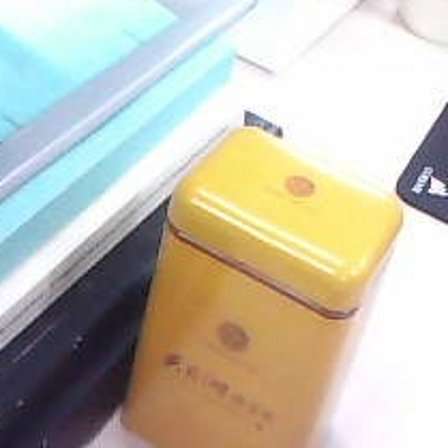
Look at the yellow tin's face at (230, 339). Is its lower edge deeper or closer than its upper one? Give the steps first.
Normal (right, down, forward): x=-0.47, y=0.53, z=-0.71
Result: Deeper.
